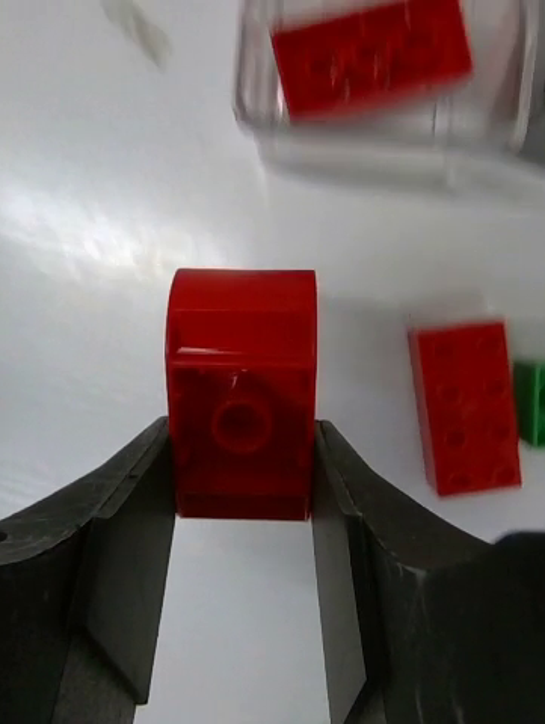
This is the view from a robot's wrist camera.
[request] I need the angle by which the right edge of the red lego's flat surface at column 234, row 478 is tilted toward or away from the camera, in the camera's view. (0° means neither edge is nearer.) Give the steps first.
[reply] Normal (right, down, forward): x=0.00, y=0.40, z=-0.91
Result: 4° toward
